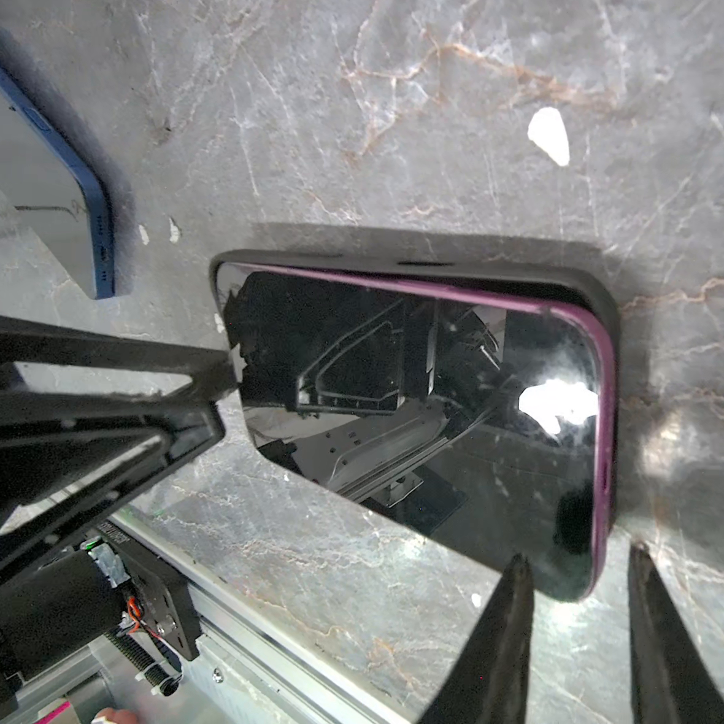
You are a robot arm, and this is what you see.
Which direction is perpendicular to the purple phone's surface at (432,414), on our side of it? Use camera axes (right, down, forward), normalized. [-0.79, 0.29, -0.54]
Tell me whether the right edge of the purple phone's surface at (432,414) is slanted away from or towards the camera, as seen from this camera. towards
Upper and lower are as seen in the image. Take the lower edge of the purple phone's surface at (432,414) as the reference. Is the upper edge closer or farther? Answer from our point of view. closer
